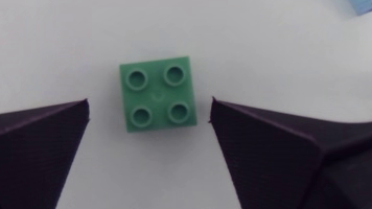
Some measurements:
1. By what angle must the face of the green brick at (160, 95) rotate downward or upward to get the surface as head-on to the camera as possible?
turn it 7 deg up
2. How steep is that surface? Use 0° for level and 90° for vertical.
1 deg
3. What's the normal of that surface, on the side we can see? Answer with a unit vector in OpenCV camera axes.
x=0.10, y=0.15, z=-0.98
